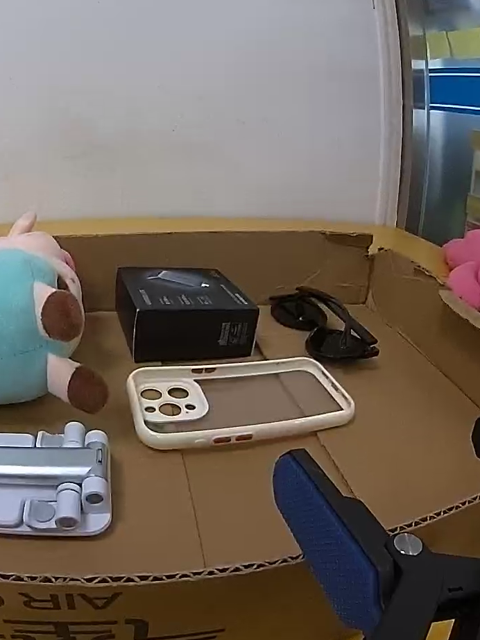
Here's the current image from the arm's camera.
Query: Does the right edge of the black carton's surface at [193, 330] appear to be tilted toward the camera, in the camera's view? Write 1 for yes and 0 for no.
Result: 0
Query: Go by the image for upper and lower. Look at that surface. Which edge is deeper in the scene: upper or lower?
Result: lower
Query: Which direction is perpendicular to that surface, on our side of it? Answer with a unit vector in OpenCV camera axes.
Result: x=0.38, y=0.36, z=-0.85
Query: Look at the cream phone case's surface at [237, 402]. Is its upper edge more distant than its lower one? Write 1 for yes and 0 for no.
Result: 1
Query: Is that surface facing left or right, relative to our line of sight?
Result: right
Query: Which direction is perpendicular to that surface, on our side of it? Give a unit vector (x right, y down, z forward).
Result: x=0.13, y=-0.90, z=-0.41
